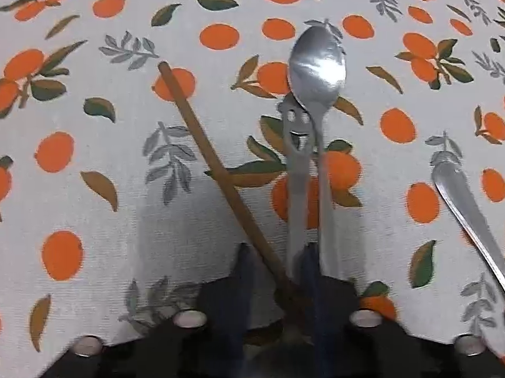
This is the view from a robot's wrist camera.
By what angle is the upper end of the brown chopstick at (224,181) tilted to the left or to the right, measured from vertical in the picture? to the left by 29°
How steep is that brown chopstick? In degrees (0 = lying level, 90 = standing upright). 0°
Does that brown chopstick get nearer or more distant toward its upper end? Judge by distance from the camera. more distant
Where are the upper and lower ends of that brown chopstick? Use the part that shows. (160,62) and (293,298)
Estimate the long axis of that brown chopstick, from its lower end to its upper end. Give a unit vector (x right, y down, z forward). (-0.49, -0.83, 0.27)
